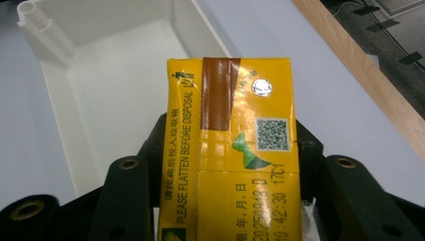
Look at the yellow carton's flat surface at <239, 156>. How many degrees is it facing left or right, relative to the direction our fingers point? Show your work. Normal (right, down, forward): x=-0.01, y=-0.24, z=-0.97
Fingers: x=-0.01, y=-0.31, z=0.95
Result: Left by 1°
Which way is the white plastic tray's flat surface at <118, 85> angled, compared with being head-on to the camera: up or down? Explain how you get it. Normal (right, down, forward): x=0.06, y=-0.37, z=-0.93
Result: Up
